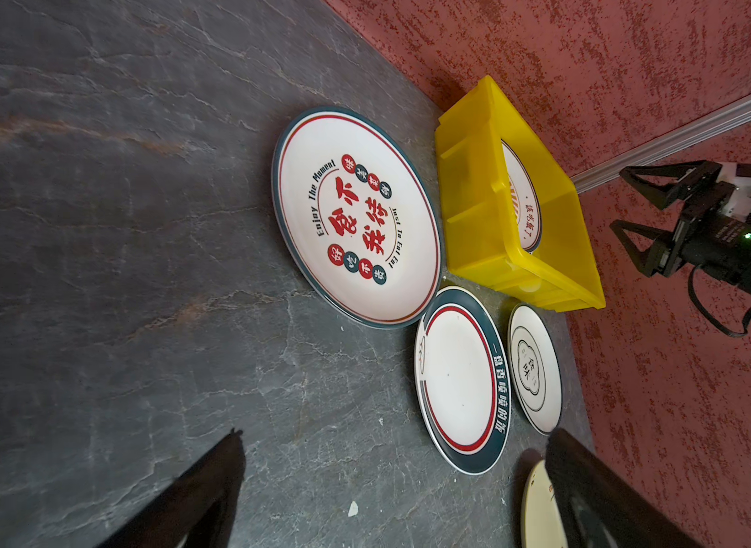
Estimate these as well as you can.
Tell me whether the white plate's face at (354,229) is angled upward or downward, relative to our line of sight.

Up.

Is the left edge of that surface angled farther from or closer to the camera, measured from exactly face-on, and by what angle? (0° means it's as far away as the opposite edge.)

Closer by 42 degrees.

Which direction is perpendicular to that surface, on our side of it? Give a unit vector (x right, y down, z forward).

(0.66, -0.27, -0.70)

